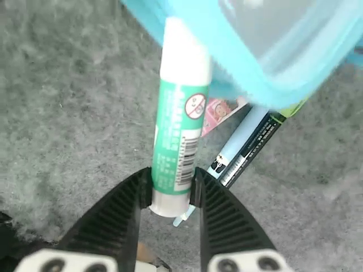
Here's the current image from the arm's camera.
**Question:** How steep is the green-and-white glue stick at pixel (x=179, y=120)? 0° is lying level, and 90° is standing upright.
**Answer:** 1°

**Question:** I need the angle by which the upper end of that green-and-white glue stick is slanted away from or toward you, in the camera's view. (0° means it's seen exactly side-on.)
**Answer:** toward me by 21°

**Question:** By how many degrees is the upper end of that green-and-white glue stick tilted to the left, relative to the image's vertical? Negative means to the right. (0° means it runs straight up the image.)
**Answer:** -7

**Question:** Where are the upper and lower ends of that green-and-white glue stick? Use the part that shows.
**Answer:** (x=191, y=19) and (x=167, y=216)

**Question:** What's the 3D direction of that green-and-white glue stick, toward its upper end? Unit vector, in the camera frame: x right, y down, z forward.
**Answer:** x=0.12, y=-0.92, z=-0.37

